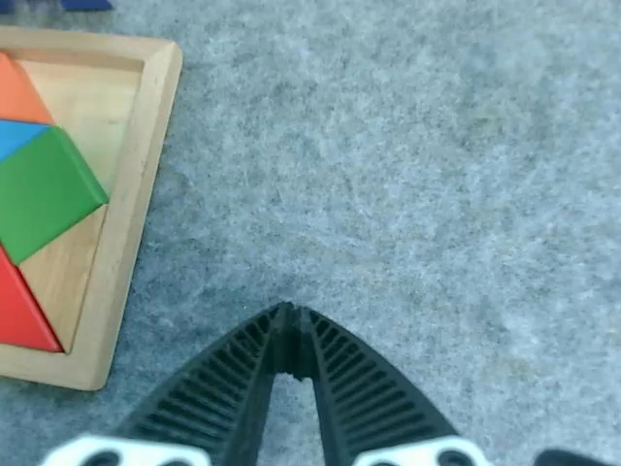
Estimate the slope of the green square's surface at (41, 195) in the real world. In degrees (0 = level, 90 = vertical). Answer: 2 deg.
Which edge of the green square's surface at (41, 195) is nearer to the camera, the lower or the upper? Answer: Lower.
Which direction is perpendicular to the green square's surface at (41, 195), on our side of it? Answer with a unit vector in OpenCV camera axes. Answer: x=-0.06, y=-0.20, z=-0.98
